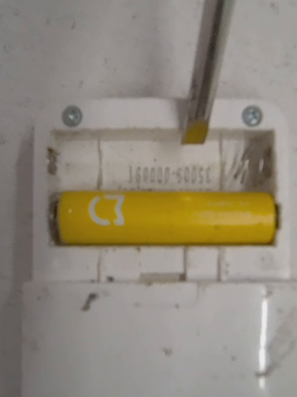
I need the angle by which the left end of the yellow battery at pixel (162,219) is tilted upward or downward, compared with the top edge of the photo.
1° downward.
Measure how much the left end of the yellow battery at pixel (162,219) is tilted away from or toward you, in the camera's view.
0°.
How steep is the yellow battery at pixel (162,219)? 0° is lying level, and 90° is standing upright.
4°.
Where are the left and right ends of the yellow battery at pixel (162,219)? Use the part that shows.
(50,220) and (277,218)
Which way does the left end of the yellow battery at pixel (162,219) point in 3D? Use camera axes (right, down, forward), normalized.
[-1.00, 0.02, 0.04]
